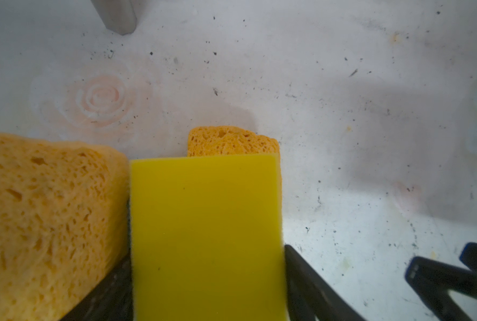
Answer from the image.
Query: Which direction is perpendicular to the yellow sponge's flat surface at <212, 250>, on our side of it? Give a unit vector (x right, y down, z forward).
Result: (0.23, -0.02, -0.97)
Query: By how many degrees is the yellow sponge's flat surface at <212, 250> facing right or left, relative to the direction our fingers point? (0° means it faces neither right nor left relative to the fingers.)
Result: 5 degrees right.
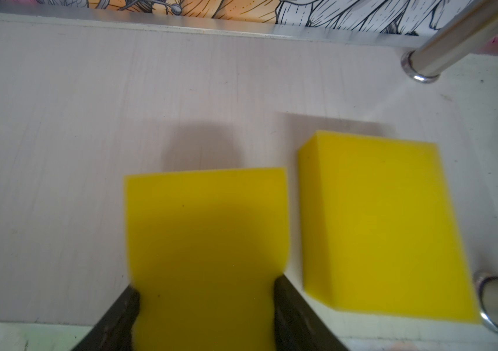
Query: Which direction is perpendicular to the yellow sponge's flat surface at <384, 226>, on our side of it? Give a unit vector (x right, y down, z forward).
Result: (0.21, -0.26, -0.94)
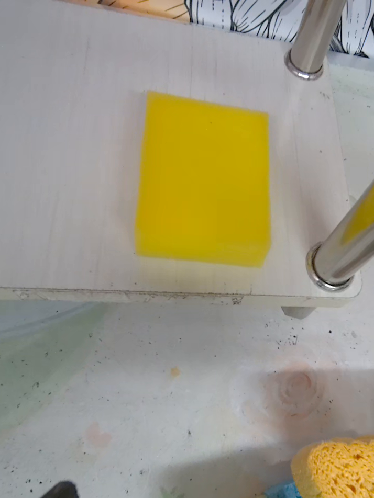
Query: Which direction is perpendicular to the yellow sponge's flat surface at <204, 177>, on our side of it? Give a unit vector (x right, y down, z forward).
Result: (0.04, -0.45, -0.89)
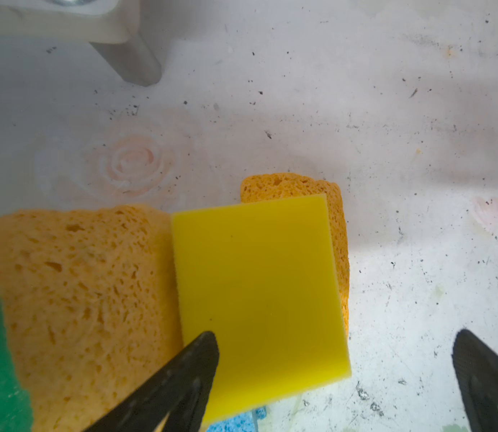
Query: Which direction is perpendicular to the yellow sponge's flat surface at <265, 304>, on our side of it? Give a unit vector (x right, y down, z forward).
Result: (-0.09, -0.07, -0.99)
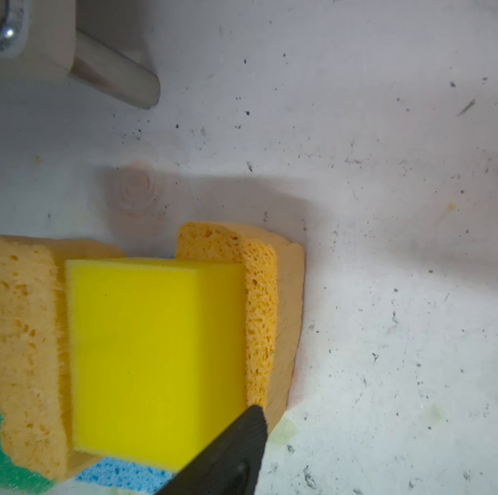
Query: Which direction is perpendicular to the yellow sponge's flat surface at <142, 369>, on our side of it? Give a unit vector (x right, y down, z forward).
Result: (-0.59, 0.04, -0.80)
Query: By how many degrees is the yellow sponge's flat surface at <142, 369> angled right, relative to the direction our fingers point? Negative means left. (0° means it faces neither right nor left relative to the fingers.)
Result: -11
